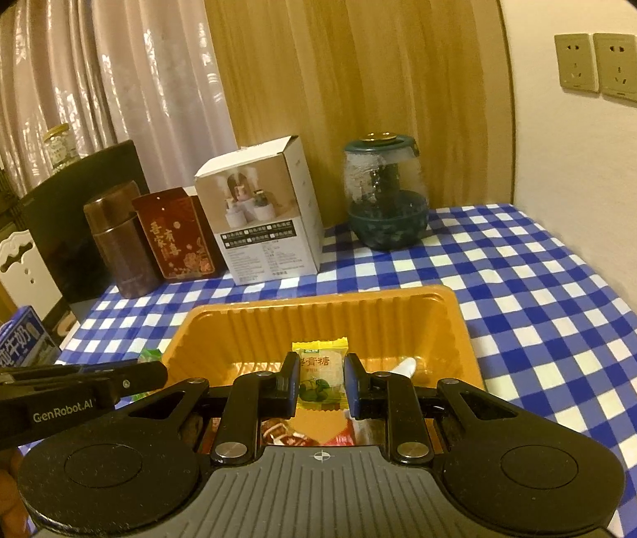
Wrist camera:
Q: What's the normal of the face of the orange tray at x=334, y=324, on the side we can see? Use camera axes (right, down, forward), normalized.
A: x=-0.18, y=0.31, z=-0.93
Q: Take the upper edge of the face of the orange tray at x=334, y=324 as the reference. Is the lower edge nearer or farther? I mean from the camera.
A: Farther
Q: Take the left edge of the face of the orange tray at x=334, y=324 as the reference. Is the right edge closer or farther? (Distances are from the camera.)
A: Closer
